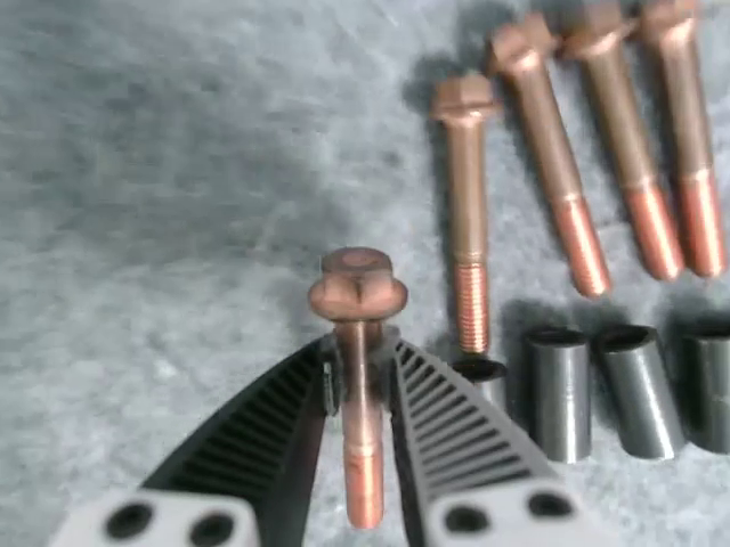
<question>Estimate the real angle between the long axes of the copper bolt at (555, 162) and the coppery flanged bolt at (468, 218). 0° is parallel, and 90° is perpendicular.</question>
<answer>17°.</answer>
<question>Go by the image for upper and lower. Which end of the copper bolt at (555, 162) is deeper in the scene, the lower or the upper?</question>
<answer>Lower.</answer>
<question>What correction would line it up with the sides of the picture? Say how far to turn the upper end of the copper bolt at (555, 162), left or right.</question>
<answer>Turn it 17° right.</answer>
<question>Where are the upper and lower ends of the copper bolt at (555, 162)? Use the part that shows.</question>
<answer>(512, 22) and (596, 296)</answer>
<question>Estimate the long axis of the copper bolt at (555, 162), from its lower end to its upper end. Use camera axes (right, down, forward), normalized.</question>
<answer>(-0.38, -0.89, -0.26)</answer>
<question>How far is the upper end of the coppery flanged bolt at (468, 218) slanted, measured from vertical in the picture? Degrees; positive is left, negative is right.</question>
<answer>2</answer>
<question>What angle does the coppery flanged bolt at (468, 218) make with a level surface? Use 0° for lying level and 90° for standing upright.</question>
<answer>7°.</answer>
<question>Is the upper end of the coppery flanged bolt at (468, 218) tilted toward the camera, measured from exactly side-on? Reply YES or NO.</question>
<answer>YES</answer>
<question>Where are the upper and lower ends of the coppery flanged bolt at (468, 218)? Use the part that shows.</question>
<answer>(463, 75) and (473, 352)</answer>
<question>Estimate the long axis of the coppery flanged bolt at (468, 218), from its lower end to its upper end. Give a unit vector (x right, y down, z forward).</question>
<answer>(-0.10, -0.95, -0.29)</answer>
